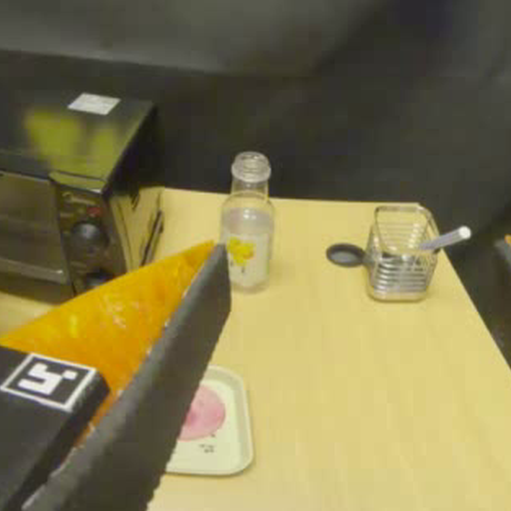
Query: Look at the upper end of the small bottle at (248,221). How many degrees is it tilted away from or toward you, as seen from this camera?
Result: Toward by 25°
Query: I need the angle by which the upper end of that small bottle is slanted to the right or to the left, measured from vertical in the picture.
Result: Right by 1°
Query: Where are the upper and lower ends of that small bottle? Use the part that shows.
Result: (250,153) and (247,290)
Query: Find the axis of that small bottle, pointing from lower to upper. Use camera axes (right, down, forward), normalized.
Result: (0.03, -0.88, -0.48)
